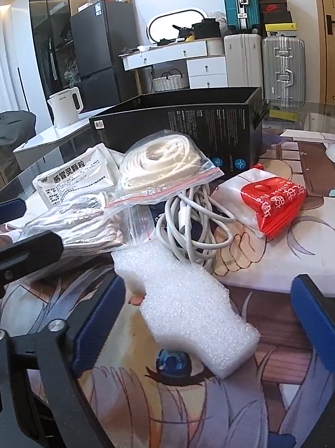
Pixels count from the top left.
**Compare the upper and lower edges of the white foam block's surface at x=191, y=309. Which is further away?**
upper

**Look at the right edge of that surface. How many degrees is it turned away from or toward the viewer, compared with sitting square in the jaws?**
toward by 8 deg

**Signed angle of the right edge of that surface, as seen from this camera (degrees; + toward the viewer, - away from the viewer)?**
12

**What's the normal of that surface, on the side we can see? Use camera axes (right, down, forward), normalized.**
[-0.24, -0.76, -0.61]

